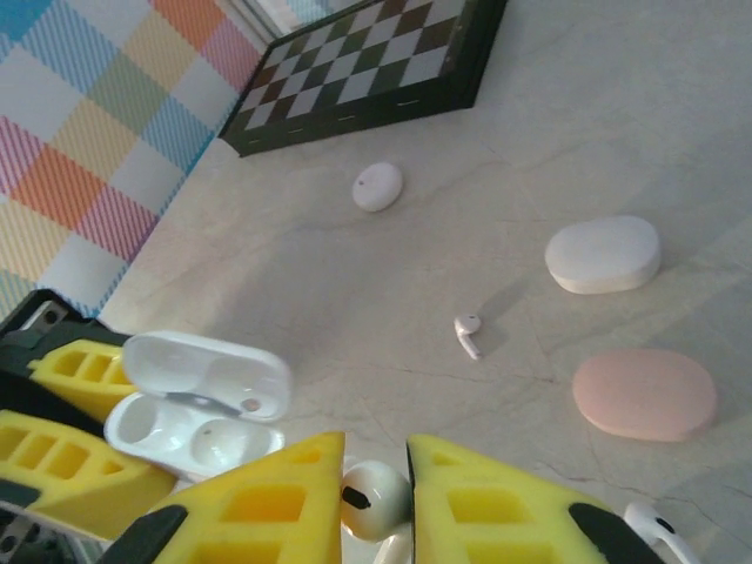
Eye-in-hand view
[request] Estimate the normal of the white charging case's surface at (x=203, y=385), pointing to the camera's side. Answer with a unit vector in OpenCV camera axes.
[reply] [-0.21, 0.14, -0.97]
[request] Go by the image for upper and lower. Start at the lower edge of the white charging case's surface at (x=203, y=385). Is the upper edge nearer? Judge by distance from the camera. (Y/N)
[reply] Y
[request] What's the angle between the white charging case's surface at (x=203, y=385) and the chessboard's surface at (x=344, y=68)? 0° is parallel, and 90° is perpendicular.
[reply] 43 degrees.
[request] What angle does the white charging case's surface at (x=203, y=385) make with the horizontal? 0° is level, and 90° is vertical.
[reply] 44 degrees.
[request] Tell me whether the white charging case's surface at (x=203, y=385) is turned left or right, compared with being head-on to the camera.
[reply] Left.
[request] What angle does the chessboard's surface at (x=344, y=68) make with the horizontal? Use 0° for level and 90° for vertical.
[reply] 0 degrees.
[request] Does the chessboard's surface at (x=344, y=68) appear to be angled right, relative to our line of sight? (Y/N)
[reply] N
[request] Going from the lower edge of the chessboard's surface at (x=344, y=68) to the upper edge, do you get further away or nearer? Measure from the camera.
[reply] Further away.
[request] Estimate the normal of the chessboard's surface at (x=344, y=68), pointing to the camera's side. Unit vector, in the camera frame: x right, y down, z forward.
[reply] [-0.54, -0.46, -0.70]
